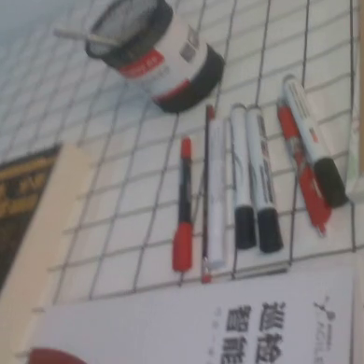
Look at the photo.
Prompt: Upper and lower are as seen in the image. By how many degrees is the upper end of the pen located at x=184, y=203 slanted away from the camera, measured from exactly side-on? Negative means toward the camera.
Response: 38

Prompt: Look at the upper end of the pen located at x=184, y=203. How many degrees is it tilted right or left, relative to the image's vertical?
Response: Right by 1°.

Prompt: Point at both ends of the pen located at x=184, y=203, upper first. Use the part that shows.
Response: x=186, y=137 and x=183, y=272

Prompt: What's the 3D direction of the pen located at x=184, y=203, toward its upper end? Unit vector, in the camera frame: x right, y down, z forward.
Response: (0.02, -0.77, 0.64)

